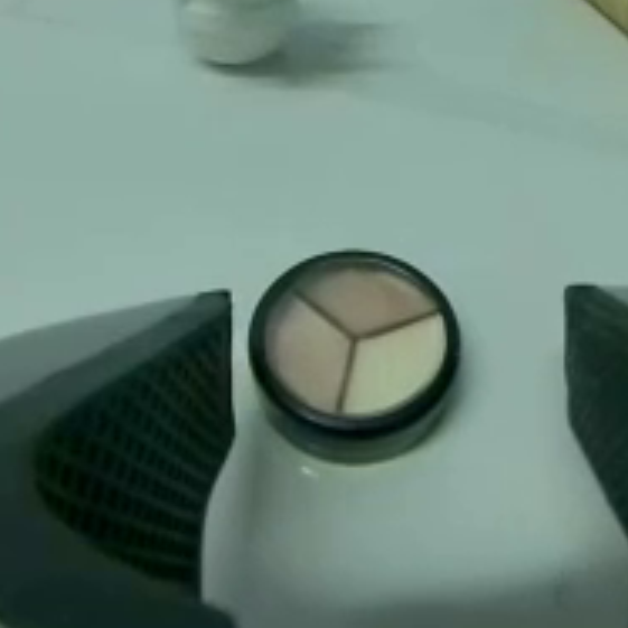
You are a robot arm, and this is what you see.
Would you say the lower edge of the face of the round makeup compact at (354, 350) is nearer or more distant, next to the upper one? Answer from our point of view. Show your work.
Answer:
Normal (right, down, forward): [-0.05, -0.52, -0.85]
Result: Nearer.
